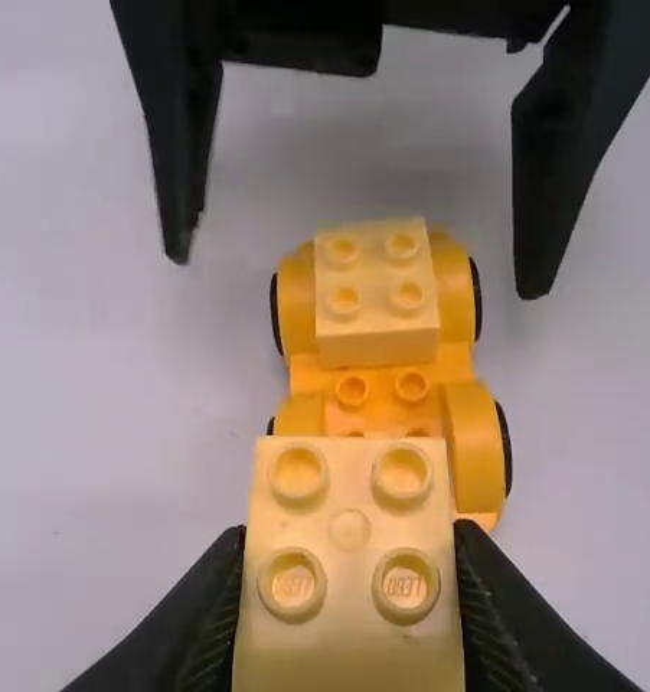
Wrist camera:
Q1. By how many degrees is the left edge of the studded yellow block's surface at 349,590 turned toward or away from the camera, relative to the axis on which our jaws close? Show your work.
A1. Normal (right, down, forward): [-0.05, -0.53, -0.85]
Line between the fingertips: [1.00, -0.01, -0.05]
Result: 0 degrees

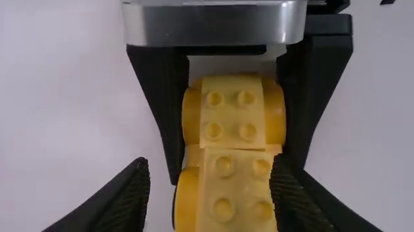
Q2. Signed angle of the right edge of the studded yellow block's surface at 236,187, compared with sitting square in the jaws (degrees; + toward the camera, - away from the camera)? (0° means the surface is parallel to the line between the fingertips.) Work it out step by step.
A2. Normal (right, down, forward): [-0.14, -0.24, -0.96]
Line between the fingertips: [1.00, 0.00, -0.01]
Result: 7

